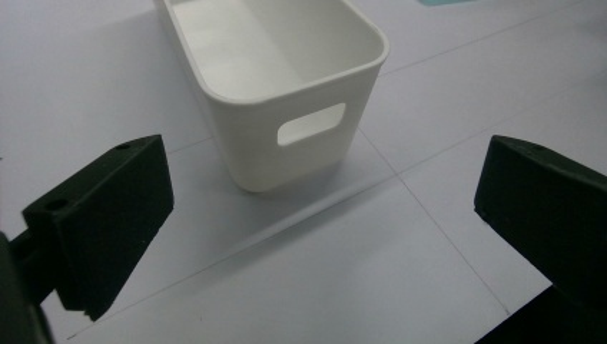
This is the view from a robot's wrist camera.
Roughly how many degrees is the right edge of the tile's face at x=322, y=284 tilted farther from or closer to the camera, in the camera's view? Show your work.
Normal (right, down, forward): x=0.05, y=-0.54, z=-0.84
Result: Farther by 6°

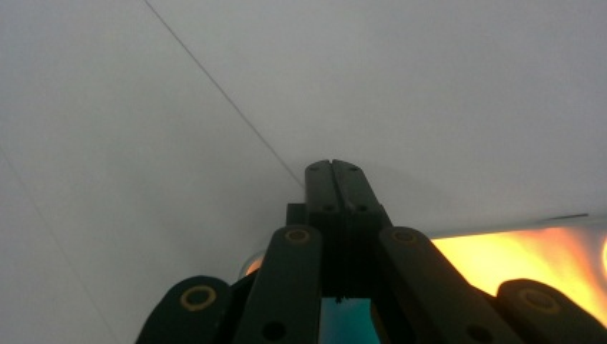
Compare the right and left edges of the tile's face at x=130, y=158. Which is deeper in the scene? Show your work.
Normal (right, down, forward): x=-0.15, y=-0.13, z=-0.98
Result: Left

